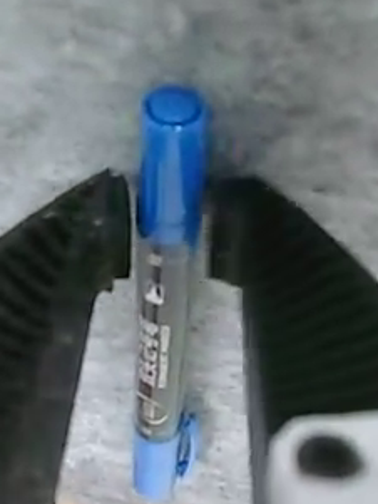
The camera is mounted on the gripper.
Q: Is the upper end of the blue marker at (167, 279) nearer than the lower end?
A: Yes.
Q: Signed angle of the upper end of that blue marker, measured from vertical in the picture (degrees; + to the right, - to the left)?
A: 3
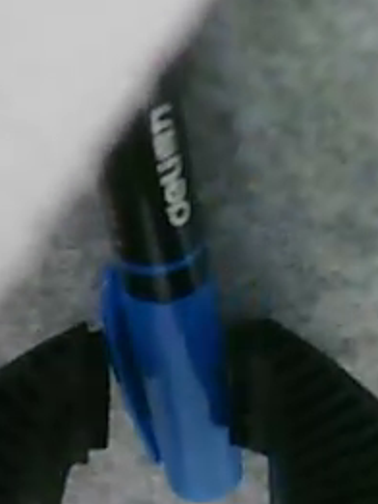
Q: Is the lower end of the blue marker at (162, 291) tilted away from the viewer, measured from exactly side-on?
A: Yes.
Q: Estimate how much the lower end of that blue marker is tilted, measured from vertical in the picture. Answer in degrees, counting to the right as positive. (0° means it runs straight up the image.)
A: 7
